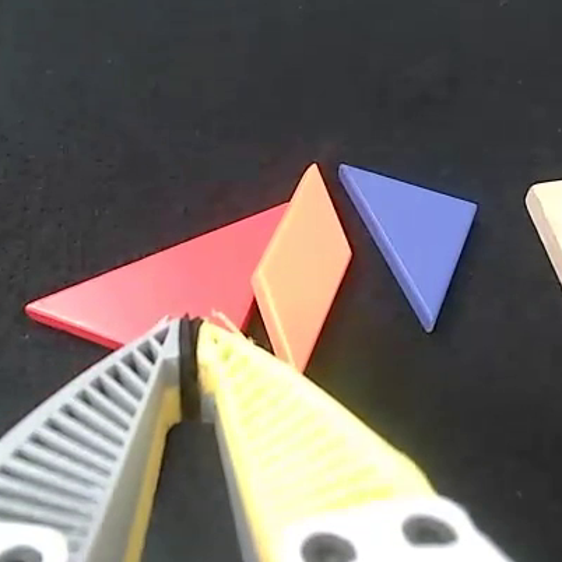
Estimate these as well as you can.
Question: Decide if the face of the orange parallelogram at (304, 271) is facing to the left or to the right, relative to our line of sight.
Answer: to the right

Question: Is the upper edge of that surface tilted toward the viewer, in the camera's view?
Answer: no

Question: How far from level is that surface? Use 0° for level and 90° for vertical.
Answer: 36°

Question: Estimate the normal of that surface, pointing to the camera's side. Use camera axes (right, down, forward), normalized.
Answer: [0.57, -0.35, -0.75]

